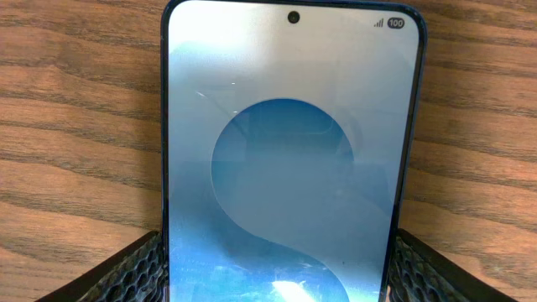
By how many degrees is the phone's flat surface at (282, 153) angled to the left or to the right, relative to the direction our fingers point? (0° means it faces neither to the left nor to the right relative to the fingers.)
left by 2°
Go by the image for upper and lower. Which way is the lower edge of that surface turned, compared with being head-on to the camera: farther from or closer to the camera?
farther
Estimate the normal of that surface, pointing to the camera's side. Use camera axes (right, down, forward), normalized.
x=-0.04, y=0.20, z=-0.98
